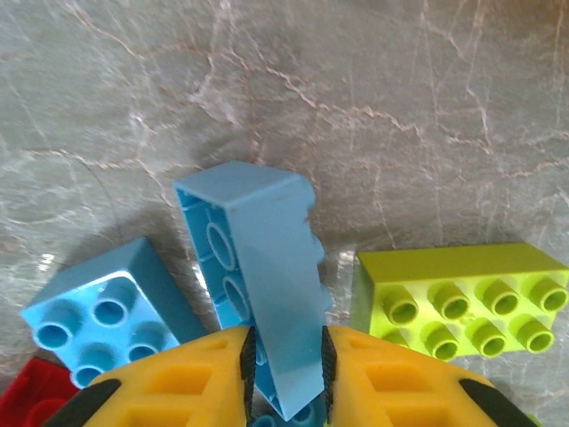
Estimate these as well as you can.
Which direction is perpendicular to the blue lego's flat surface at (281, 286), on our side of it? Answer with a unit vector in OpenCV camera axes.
[0.50, 0.30, -0.81]
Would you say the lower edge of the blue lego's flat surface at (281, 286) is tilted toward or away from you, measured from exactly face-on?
away
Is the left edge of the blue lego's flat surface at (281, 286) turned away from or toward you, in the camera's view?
toward
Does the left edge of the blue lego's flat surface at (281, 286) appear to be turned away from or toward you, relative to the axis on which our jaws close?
toward
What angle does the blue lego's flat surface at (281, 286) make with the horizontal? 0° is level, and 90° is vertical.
24 degrees
